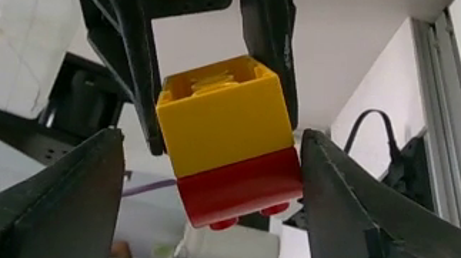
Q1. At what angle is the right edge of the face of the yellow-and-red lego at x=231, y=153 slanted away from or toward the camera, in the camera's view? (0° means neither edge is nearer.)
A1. Away by 5°.

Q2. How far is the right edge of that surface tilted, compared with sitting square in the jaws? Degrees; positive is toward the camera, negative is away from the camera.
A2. -5

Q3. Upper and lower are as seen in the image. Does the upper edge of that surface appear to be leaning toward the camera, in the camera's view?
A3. Yes.

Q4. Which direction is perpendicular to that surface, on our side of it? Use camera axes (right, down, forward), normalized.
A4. x=0.07, y=0.20, z=-0.98

